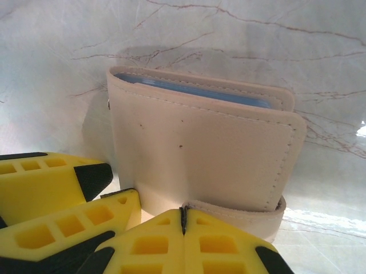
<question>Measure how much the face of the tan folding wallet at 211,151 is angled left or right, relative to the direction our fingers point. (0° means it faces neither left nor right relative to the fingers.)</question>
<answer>25 degrees left</answer>
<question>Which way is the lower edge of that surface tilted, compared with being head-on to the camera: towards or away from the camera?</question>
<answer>away from the camera</answer>
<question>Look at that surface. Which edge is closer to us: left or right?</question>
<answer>the right edge</answer>
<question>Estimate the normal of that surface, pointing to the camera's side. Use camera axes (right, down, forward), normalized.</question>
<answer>(-0.41, 0.40, -0.82)</answer>
